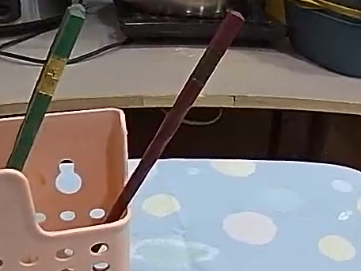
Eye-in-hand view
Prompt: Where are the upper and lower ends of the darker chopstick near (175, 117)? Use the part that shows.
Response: (238, 12) and (110, 222)

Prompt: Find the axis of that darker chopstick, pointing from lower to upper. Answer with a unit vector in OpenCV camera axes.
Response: (0.51, -0.81, -0.28)

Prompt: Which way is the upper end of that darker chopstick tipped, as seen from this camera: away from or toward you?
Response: Toward.

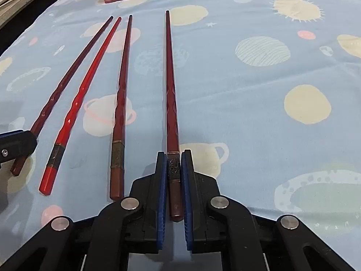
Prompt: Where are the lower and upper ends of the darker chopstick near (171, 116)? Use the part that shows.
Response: (176, 221) and (167, 10)

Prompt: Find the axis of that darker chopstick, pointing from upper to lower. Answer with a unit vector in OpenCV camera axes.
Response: (0.06, 0.80, -0.59)

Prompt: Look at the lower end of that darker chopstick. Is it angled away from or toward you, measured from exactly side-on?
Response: Toward.

